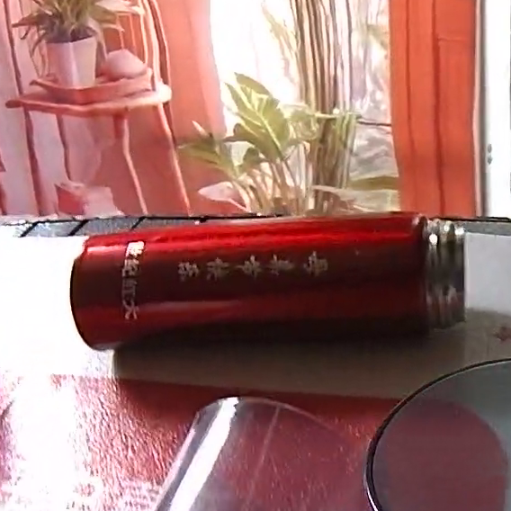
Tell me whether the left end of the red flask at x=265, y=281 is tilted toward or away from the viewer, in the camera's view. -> Away.
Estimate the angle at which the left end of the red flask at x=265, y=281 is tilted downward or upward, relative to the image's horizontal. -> 4° down.
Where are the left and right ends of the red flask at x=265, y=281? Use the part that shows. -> x=70, y=299 and x=464, y=269
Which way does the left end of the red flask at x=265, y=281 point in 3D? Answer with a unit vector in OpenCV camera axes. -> [-0.95, 0.06, 0.29]
